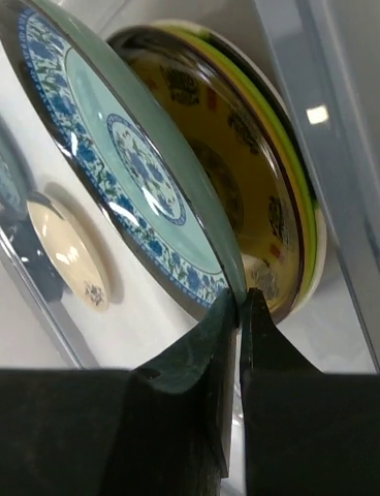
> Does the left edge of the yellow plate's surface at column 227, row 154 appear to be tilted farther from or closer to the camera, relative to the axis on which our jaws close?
farther
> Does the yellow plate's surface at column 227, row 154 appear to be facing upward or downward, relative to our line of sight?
down
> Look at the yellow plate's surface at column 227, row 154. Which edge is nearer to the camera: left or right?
right
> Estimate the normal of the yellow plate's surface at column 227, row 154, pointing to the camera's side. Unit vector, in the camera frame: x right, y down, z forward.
[-0.73, 0.47, -0.49]
